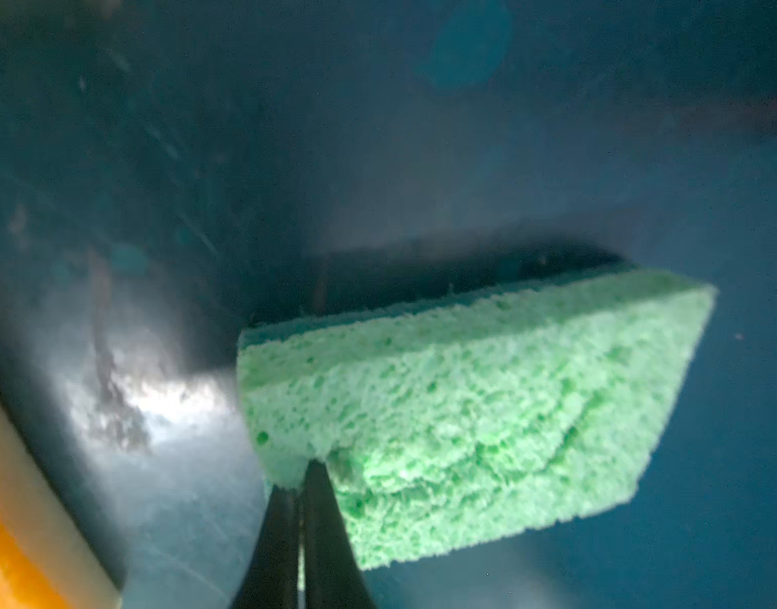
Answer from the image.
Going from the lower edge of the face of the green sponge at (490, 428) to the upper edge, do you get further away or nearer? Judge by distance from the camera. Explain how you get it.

Normal (right, down, forward): x=0.39, y=0.41, z=-0.83
Result: Nearer.

